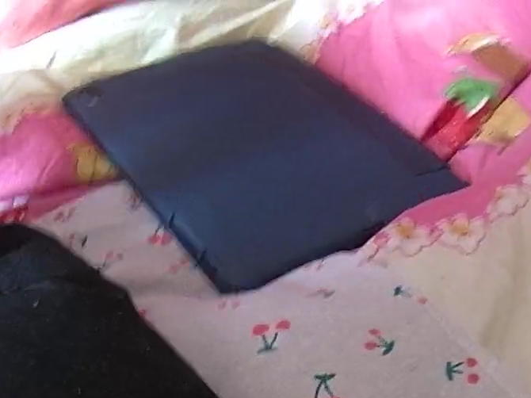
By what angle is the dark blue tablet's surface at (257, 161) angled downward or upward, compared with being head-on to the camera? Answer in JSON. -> {"direction": "up", "degrees": 54}
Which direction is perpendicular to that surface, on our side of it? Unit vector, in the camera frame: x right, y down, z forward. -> [0.00, -0.77, -0.63]
